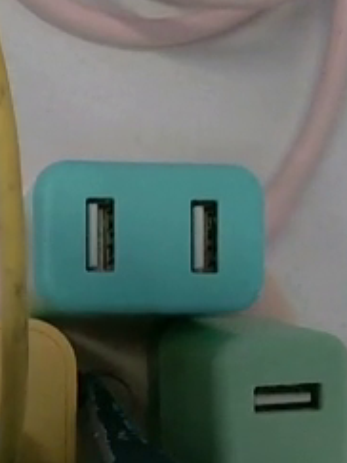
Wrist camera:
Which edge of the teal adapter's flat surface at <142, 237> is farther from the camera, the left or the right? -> right
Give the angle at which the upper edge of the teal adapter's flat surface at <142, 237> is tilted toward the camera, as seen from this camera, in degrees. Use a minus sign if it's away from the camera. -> -1
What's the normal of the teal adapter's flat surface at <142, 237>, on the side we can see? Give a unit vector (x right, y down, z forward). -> x=0.25, y=-0.02, z=-0.97
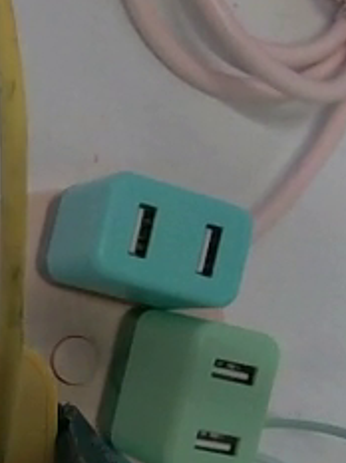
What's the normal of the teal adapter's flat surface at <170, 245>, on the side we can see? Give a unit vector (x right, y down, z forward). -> x=0.45, y=-0.10, z=-0.89
